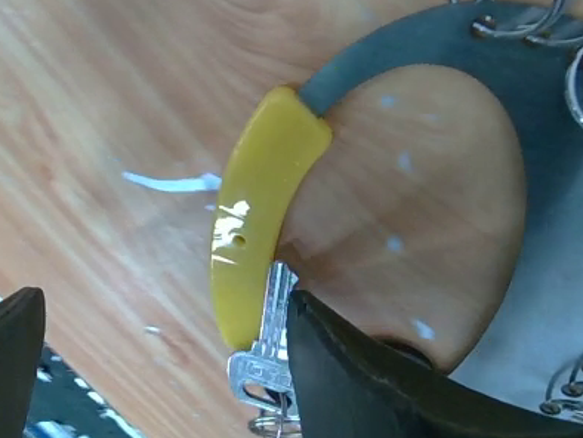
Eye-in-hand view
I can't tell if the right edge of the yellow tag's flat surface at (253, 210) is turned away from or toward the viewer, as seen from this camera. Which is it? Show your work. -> Normal (right, down, forward): [-0.29, 0.53, -0.80]
Result: toward
